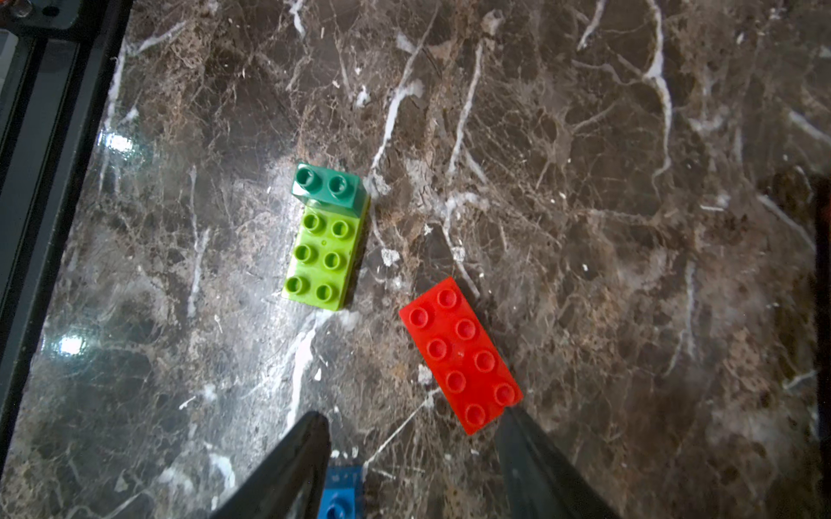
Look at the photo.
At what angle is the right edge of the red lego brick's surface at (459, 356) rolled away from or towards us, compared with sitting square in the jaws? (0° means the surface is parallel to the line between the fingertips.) 1 degree towards
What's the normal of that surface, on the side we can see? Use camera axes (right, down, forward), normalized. x=-0.01, y=-0.14, z=-0.99
